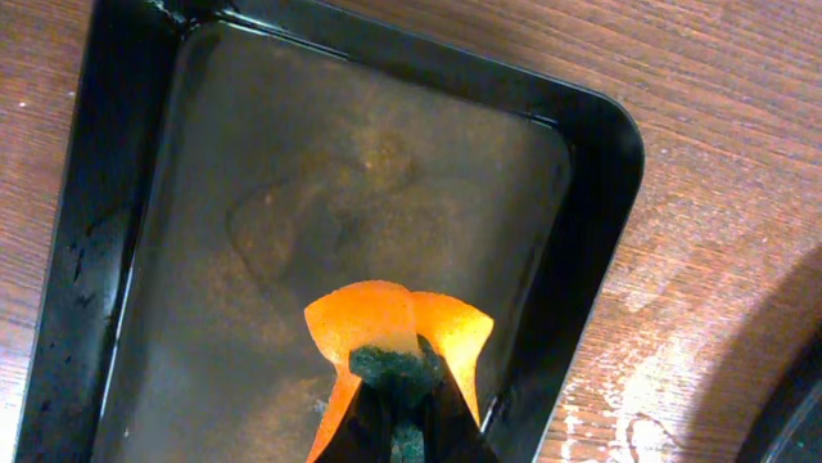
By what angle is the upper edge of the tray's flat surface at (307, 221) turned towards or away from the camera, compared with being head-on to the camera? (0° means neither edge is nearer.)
towards by 8 degrees
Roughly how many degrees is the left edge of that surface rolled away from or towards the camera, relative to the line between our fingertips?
towards by 3 degrees
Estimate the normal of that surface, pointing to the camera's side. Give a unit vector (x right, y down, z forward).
[0.04, 0.15, -0.99]
